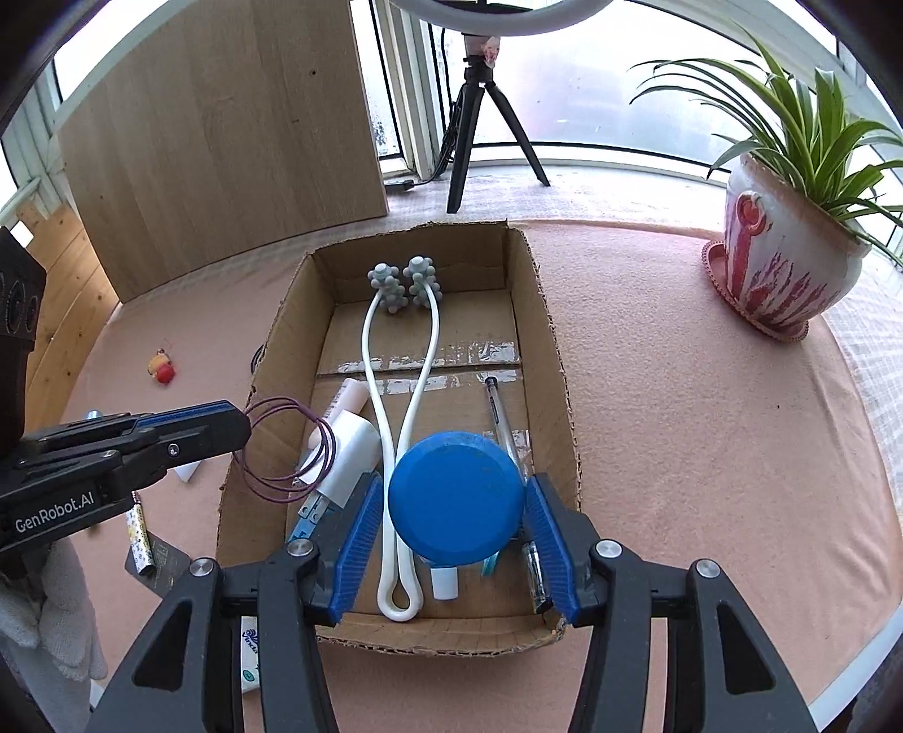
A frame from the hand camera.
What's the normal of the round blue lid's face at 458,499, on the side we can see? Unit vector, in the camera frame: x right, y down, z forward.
x=-0.04, y=-0.26, z=-0.96

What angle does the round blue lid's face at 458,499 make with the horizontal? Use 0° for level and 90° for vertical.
21 deg

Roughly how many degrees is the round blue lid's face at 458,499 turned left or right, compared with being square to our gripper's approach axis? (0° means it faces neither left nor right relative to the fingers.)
2 deg left

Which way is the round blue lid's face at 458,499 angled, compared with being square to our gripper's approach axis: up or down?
Up

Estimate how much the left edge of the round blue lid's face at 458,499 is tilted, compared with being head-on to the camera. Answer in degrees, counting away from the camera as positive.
1

